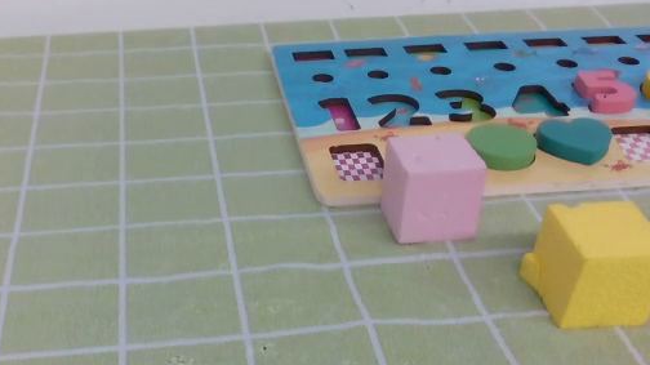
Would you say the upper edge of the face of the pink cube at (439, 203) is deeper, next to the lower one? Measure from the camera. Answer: No
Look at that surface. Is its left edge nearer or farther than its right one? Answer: Nearer
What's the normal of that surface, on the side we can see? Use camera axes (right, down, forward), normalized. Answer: [0.20, 0.47, -0.86]
